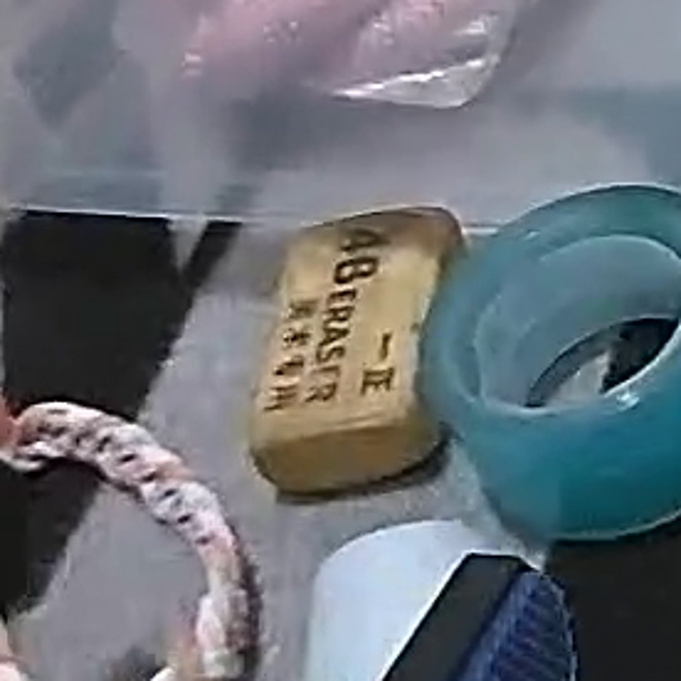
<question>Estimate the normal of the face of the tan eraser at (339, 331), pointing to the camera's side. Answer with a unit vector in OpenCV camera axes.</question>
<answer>x=-0.39, y=-0.68, z=-0.62</answer>
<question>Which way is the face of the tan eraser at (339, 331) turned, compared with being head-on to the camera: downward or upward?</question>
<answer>up</answer>
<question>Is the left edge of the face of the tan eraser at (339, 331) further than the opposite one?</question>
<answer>yes</answer>
